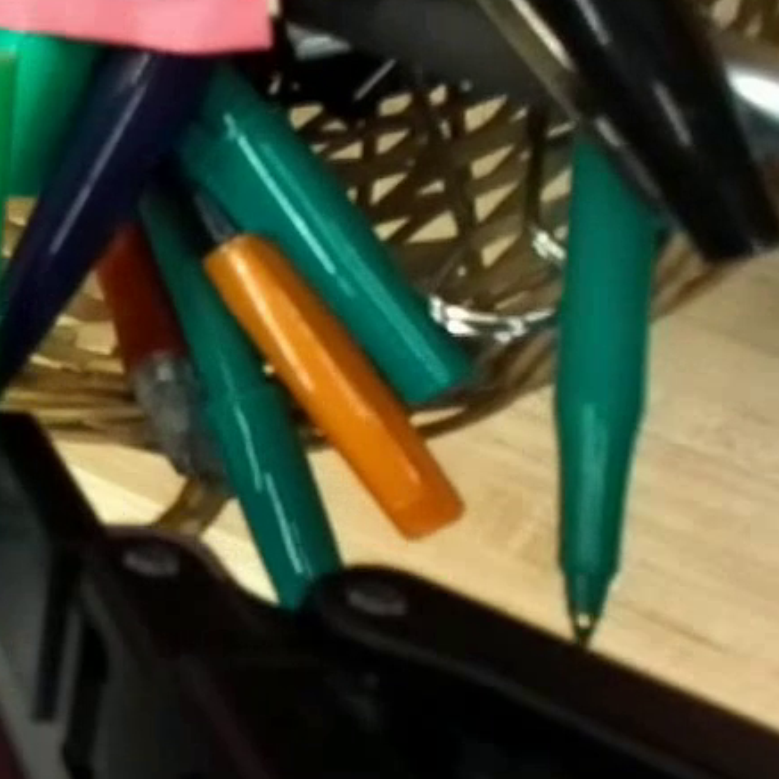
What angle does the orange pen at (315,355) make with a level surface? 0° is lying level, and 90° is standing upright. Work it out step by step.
Ends: lower (447,524); upper (193,198)
Axis, upper to lower (right, down, forward): [0.56, 0.81, 0.14]
Up: [-0.17, 0.61, -0.78]
Result: 17°
